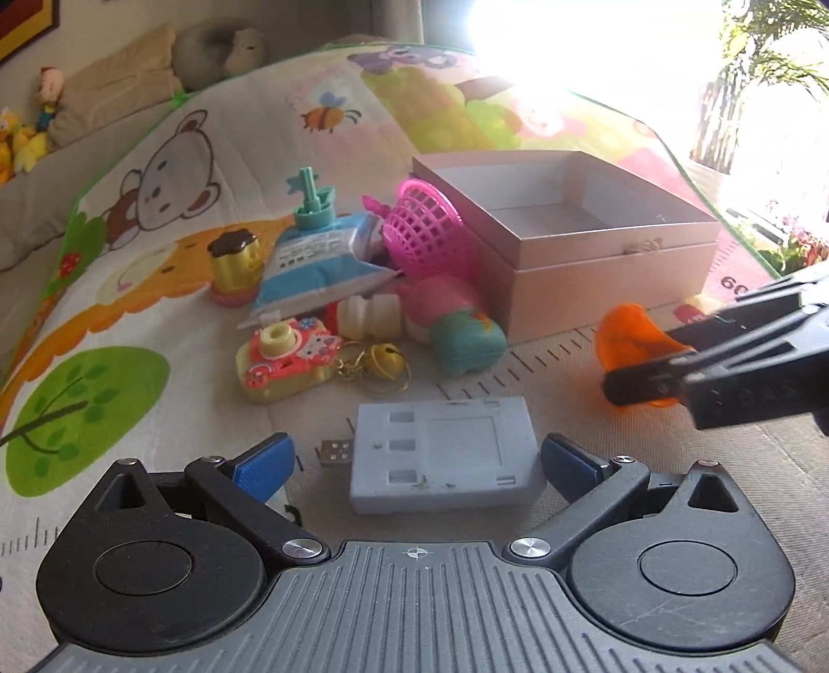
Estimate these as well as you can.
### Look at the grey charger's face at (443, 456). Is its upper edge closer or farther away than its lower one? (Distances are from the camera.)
farther away

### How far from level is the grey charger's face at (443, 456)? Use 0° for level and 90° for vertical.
3°

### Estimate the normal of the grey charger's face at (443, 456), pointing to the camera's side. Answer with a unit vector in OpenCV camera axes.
[-0.08, -0.77, -0.64]

